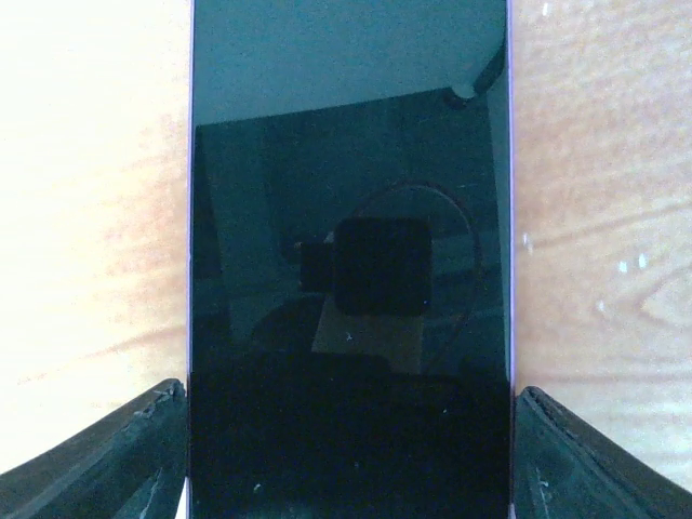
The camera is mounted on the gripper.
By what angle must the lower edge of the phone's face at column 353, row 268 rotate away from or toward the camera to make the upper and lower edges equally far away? Turn it away from the camera by 1°
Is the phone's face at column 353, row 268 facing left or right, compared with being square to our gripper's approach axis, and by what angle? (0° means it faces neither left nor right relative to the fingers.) Left by 2°
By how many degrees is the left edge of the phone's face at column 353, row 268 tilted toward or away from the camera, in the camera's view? Away from the camera by 2°
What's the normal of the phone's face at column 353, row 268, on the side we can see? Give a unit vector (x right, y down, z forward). [-0.06, -0.05, -1.00]
